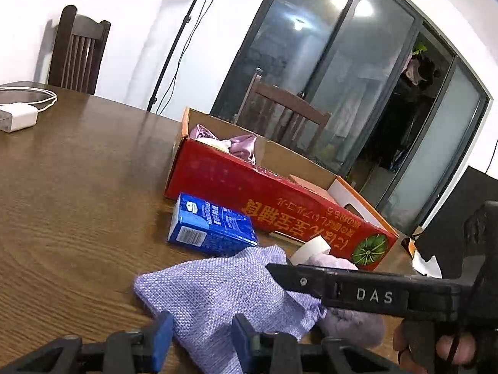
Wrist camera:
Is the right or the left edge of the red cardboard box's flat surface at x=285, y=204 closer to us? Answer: left
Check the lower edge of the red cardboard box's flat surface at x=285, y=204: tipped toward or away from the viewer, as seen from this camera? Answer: away
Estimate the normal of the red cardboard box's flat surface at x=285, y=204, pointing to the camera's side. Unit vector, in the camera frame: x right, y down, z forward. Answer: (0.15, 0.44, -0.89)
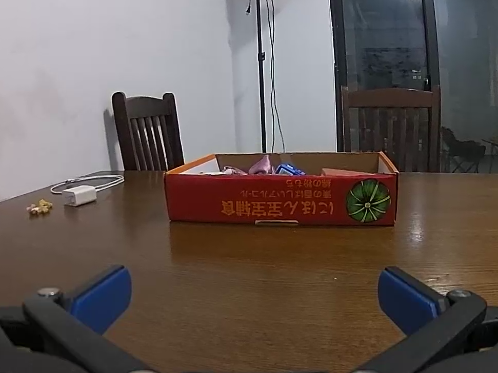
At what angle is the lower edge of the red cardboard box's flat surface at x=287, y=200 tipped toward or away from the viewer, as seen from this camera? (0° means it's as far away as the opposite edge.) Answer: 17 degrees away
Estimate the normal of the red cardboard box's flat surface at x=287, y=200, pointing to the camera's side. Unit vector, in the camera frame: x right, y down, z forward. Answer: (-0.24, 0.26, -0.94)
